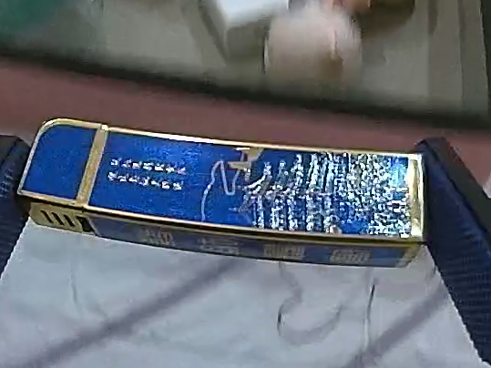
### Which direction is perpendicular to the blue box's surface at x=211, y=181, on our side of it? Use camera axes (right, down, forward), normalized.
(-0.02, -0.41, -0.91)

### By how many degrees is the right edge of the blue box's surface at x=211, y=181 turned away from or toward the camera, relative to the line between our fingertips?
toward the camera by 4°

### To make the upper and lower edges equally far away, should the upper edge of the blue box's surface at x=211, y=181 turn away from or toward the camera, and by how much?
turn it toward the camera by 25°

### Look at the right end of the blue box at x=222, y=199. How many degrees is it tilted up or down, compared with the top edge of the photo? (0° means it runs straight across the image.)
down by 7°

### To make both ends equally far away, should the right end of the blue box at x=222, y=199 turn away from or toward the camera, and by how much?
turn it away from the camera by 7°

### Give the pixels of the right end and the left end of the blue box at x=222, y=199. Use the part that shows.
x=425, y=215 and x=22, y=165

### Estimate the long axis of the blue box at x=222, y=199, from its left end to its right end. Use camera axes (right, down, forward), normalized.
(0.99, 0.12, -0.08)

